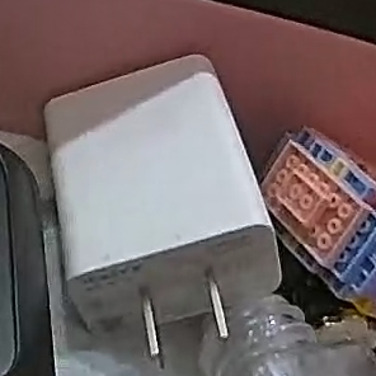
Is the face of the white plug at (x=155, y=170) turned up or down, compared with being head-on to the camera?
up

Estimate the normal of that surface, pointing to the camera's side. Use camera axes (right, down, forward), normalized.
(-0.19, -0.62, -0.76)

